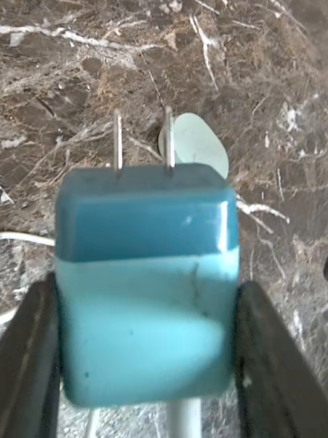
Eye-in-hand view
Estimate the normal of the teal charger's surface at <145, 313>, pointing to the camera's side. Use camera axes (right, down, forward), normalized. x=0.12, y=0.33, z=-0.94
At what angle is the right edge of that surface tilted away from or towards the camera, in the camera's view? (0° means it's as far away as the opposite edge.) 5° away from the camera
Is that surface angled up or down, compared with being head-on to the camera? down
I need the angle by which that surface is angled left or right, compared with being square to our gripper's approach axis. 5° right
